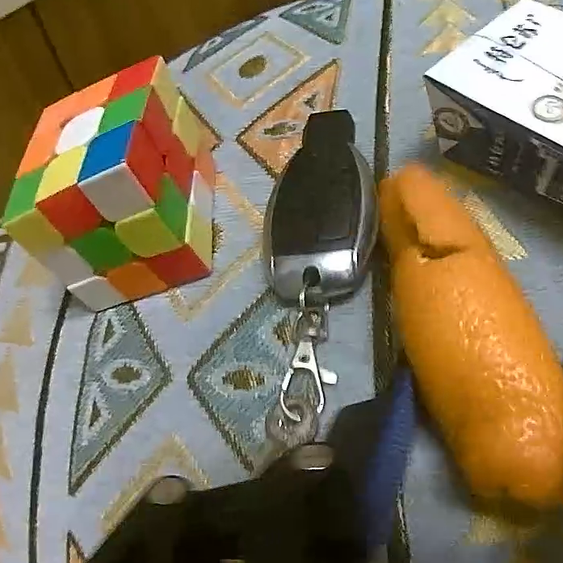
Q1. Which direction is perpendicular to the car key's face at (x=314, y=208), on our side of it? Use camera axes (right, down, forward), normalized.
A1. [-0.32, -0.51, -0.80]

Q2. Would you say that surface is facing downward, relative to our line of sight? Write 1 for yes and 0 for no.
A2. 0

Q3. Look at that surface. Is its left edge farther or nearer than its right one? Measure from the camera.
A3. Farther

